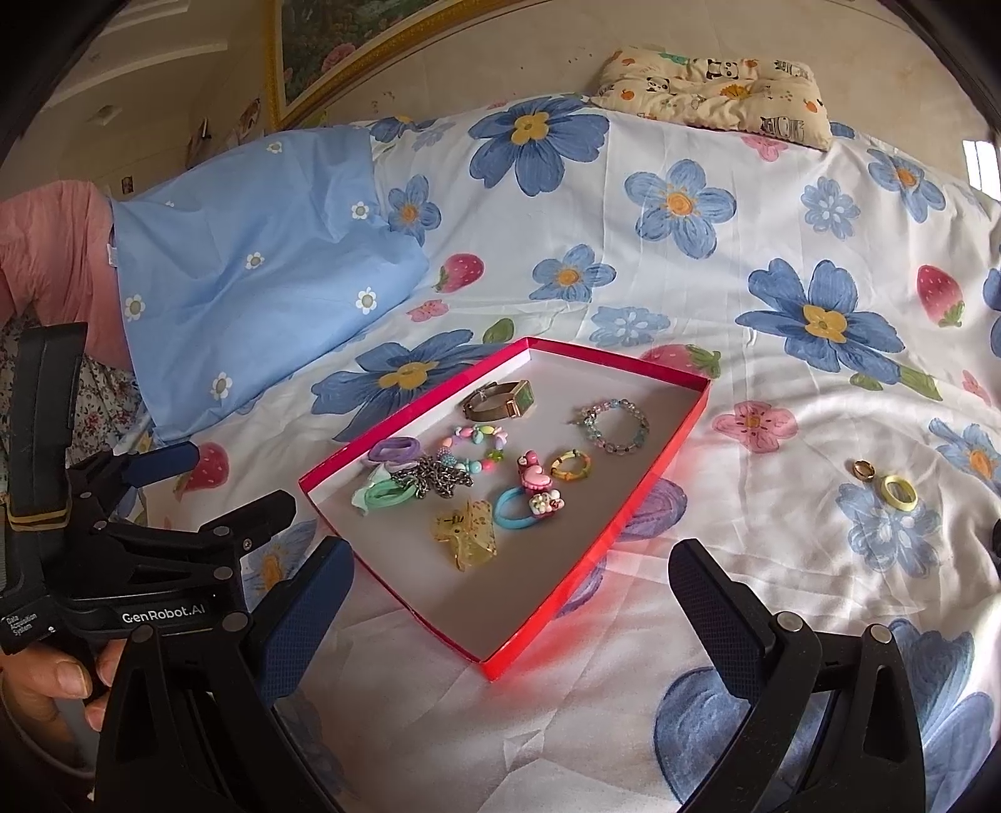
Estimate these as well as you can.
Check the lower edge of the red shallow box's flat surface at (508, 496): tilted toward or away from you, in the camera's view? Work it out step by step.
Normal (right, down, forward): (-0.16, -0.84, -0.52)
Result: toward

